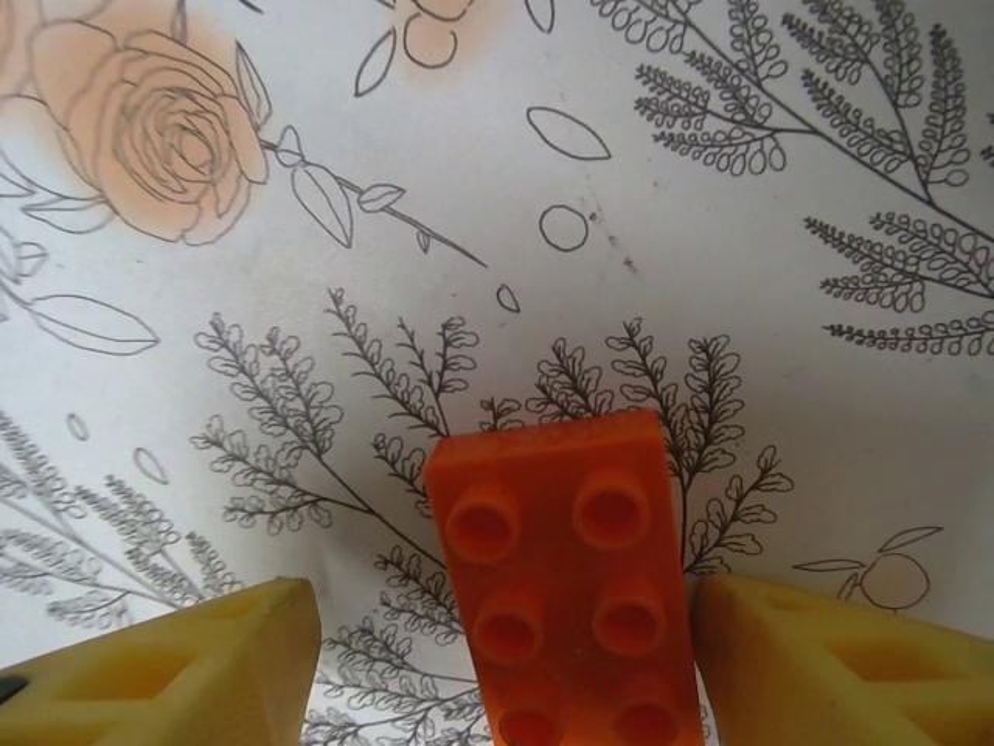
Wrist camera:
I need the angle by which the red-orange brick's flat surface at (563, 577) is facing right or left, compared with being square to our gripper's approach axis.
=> 6 degrees left
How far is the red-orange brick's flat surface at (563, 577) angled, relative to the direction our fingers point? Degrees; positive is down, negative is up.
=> -10
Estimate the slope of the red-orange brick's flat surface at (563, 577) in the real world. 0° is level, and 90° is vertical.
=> 3 degrees
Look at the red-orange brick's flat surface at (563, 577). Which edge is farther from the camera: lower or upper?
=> the lower edge
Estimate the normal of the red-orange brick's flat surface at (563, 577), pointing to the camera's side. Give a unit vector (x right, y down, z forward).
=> [-0.10, 0.26, -0.96]
